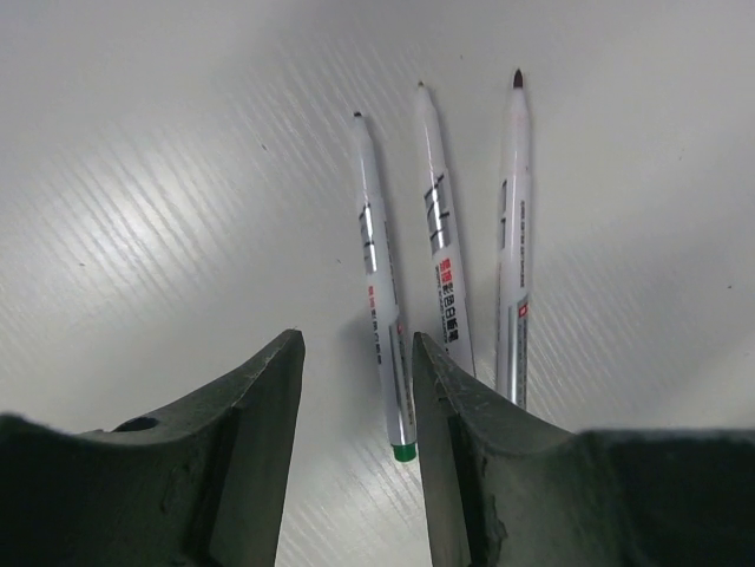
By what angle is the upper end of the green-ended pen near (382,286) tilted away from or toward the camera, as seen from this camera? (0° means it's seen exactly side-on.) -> Toward the camera by 6 degrees
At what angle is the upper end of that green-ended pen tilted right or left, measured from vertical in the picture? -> Left by 7 degrees
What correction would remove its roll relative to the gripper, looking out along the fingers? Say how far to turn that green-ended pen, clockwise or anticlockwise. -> Turn it clockwise by 10 degrees
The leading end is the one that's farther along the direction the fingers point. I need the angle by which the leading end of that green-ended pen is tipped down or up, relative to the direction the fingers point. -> Up by 46 degrees
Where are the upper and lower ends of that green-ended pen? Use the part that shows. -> (360,111) and (404,461)
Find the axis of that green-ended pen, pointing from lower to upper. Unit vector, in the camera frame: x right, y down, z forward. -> (-0.12, -0.99, -0.09)
